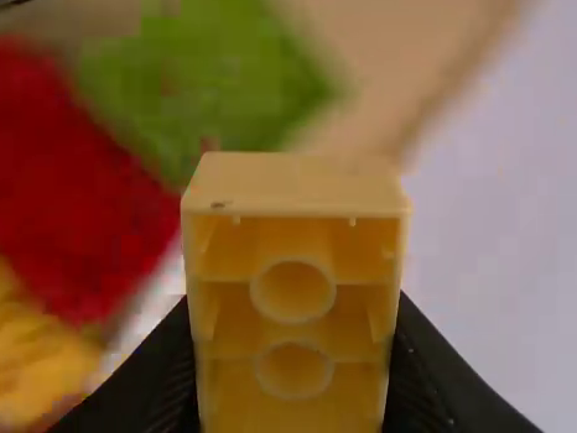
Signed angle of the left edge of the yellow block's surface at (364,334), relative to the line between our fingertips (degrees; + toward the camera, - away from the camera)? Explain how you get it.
Normal (right, down, forward): x=0.00, y=0.42, z=-0.91
Line between the fingertips: x=1.00, y=-0.01, z=-0.01
Result: 1
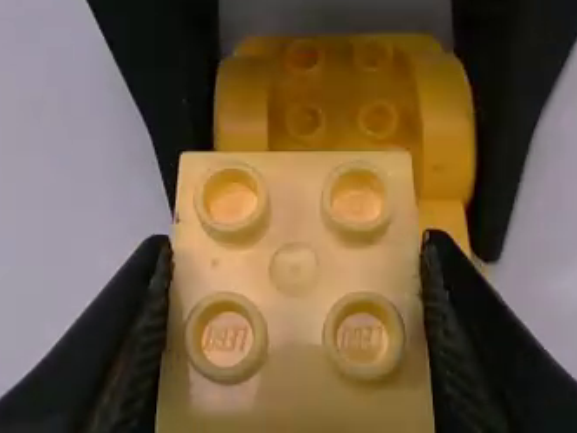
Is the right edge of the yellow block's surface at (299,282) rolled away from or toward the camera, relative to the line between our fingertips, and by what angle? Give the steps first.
Normal (right, down, forward): x=-0.03, y=-0.26, z=-0.96
Line between the fingertips: x=1.00, y=-0.01, z=-0.02
Result: 0 degrees
